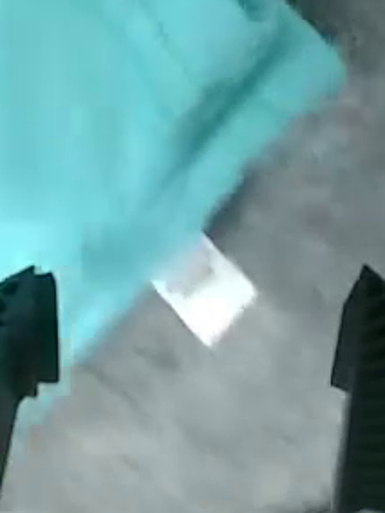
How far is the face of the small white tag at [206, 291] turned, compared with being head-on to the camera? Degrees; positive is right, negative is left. -7
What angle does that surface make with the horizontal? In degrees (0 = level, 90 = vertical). 3 degrees
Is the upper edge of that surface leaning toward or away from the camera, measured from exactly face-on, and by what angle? 28 degrees toward
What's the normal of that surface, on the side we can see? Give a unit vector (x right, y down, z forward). [-0.13, 0.43, -0.90]
